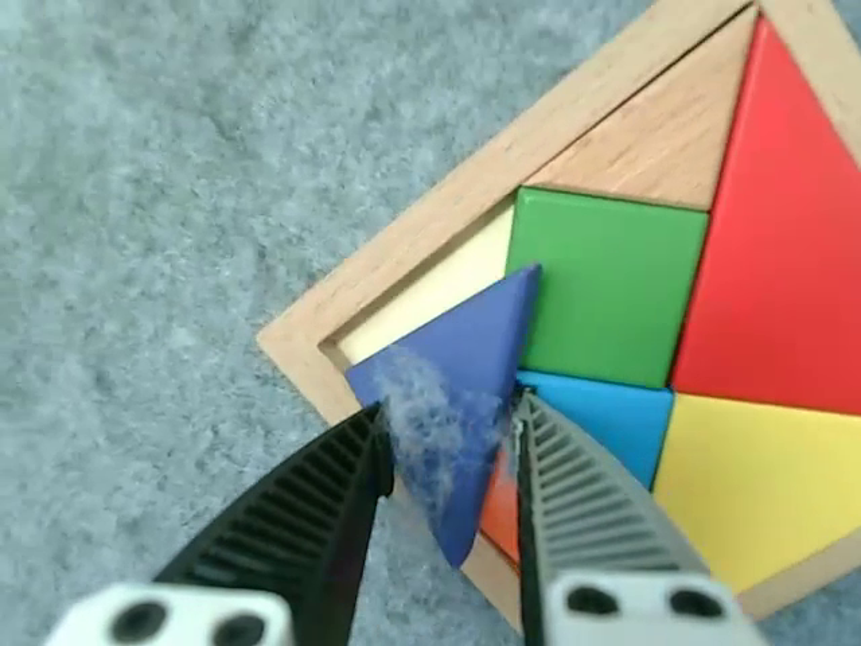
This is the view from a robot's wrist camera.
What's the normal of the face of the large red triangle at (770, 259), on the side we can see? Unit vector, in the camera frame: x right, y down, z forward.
(-0.07, 0.28, -0.96)
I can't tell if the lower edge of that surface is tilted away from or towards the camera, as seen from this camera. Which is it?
Away.
